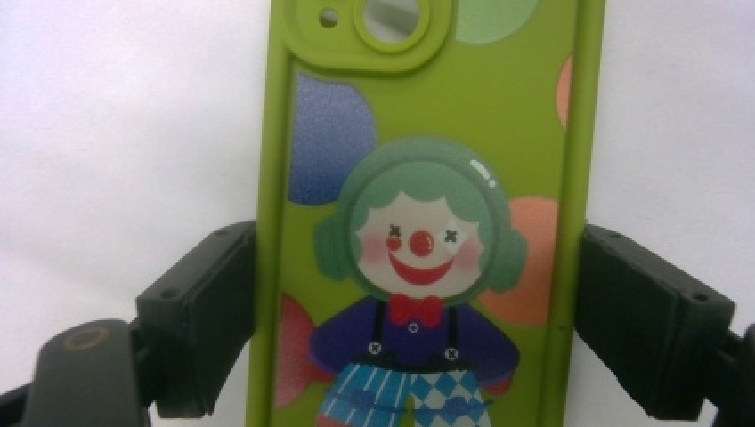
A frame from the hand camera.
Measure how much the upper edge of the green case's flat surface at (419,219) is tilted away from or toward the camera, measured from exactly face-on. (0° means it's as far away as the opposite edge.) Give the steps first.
Normal (right, down, forward): x=-0.03, y=0.06, z=-1.00
Result: 4° toward the camera
